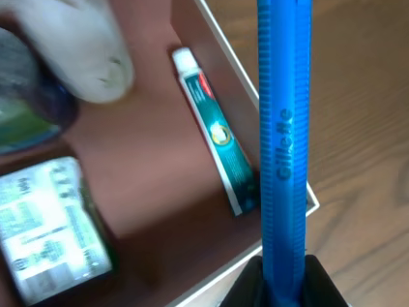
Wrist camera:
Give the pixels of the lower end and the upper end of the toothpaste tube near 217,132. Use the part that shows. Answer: 251,209 and 179,48
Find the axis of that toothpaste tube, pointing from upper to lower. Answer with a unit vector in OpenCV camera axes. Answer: (0.41, 0.91, 0.03)
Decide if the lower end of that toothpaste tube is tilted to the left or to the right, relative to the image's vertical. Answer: to the right
